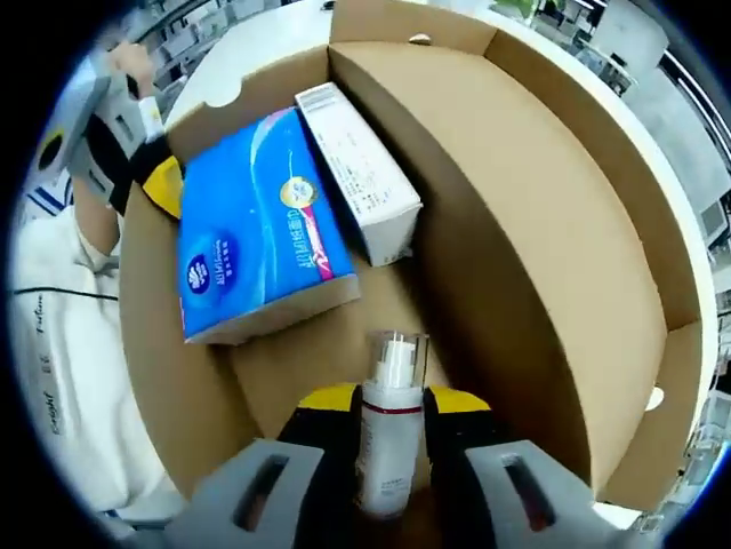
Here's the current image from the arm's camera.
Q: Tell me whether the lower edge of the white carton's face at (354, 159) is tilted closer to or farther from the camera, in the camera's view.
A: Closer.
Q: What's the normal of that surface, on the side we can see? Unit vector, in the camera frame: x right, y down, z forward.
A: (-0.13, -0.25, -0.96)
